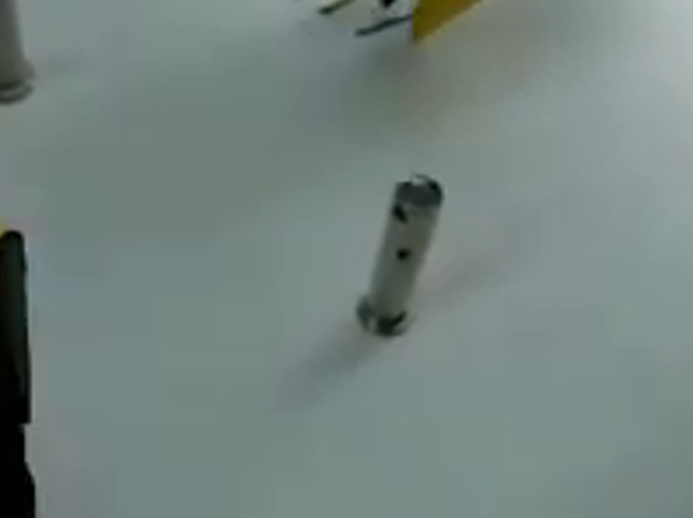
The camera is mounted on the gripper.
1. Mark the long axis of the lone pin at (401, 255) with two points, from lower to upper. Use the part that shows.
(375, 334) and (425, 175)
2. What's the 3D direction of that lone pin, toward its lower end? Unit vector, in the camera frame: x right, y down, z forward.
x=-0.14, y=0.59, z=0.79
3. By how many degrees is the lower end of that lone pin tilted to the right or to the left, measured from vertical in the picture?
left by 18°
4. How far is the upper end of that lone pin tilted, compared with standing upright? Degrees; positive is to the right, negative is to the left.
1
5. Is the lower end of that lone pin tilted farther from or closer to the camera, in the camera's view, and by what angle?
farther by 52°
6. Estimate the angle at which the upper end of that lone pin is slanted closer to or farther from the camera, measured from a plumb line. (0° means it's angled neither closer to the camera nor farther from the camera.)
0°
